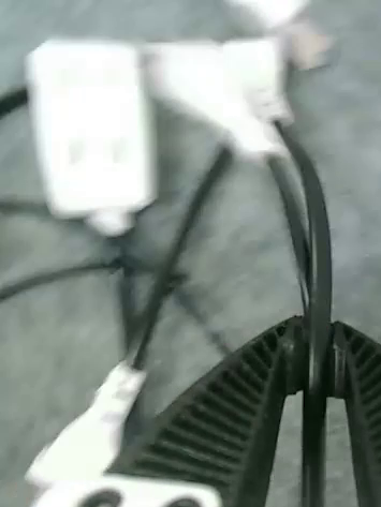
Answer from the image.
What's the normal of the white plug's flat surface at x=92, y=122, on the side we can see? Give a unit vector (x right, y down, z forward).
[0.00, 0.12, -0.99]
